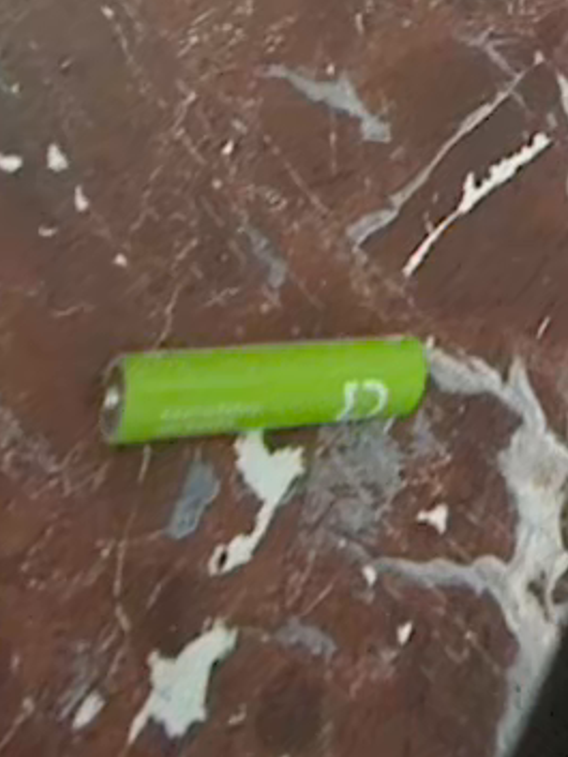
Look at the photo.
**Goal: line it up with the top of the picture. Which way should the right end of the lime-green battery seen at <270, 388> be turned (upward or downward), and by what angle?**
Turn it 4 deg downward

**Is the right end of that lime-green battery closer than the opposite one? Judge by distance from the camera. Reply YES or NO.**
NO

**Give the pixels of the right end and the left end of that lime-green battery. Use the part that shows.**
<425, 376> and <104, 400>

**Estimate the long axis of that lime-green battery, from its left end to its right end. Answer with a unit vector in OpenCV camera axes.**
[0.92, 0.01, 0.38]

